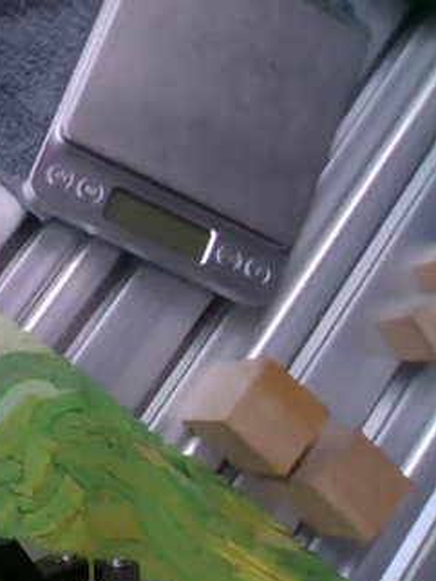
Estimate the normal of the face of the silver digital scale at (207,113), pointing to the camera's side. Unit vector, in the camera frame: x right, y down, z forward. [0.50, -0.13, -0.85]
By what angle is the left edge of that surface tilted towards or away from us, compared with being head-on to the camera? 30 degrees towards us.
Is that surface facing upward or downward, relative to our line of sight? Upward.
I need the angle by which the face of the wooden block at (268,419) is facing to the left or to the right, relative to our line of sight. 31 degrees to the right.
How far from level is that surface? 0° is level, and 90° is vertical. 3 degrees.
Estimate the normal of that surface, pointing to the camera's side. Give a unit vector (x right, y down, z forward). [0.47, -0.14, -0.87]
